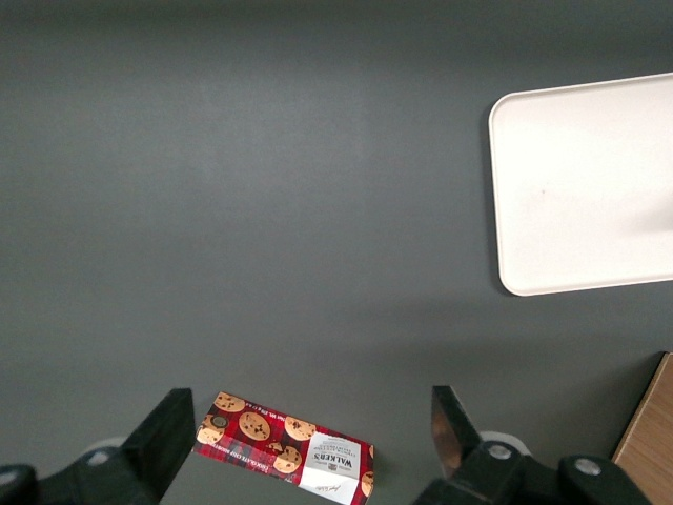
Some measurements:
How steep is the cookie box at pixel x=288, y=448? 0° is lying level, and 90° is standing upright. 1 deg
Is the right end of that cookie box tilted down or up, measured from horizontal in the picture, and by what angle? 19 deg down
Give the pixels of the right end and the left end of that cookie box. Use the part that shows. x=375, y=479 and x=202, y=418
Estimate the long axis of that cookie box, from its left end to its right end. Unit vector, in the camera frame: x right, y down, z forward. (0.94, 0.33, -0.02)
